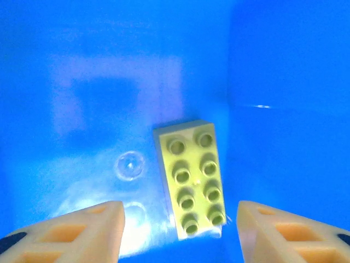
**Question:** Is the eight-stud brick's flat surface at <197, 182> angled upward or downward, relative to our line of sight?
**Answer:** down

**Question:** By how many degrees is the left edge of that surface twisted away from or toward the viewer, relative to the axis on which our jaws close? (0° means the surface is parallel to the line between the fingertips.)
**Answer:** 14 degrees toward

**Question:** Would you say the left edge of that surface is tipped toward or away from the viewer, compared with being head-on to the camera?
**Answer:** toward

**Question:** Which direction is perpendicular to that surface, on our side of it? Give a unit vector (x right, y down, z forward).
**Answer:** (0.22, 0.18, -0.96)

